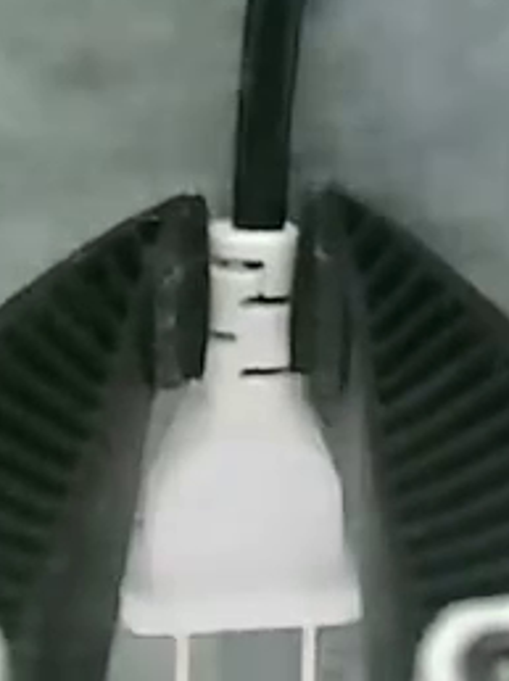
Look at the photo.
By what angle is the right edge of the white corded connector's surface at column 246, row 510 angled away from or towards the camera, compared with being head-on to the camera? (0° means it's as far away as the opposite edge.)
0°
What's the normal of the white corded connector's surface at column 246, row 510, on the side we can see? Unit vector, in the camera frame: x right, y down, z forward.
x=0.00, y=0.04, z=-1.00
